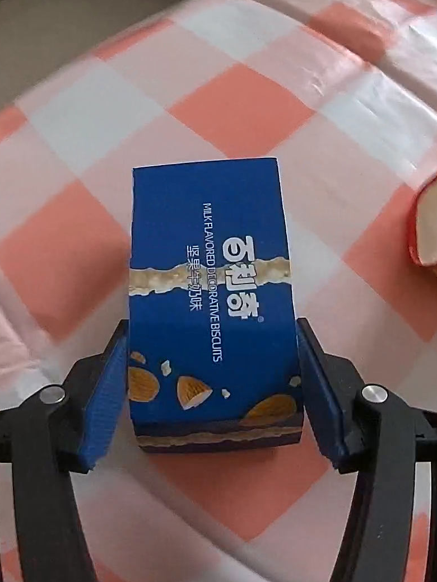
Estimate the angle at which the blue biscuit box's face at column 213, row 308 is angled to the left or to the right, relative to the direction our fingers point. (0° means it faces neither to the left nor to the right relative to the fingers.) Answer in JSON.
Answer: {"direction": "left", "degrees": 4}
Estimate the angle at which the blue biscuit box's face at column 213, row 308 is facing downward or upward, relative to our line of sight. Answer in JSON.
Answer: {"direction": "up", "degrees": 8}
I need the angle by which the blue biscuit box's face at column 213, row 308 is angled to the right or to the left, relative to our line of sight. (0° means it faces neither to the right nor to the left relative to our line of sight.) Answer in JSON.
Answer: {"direction": "left", "degrees": 3}
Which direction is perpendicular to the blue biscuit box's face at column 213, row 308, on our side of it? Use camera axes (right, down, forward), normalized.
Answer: x=-0.04, y=-0.20, z=-0.98
